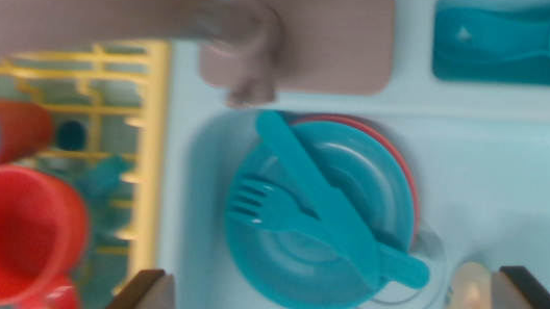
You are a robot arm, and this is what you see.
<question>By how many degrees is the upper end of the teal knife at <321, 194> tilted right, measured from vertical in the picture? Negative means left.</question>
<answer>-36</answer>
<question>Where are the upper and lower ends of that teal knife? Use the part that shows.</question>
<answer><261, 113> and <385, 281></answer>
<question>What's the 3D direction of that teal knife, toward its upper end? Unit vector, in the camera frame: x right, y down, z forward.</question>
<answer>x=-0.60, y=-0.80, z=-0.01</answer>
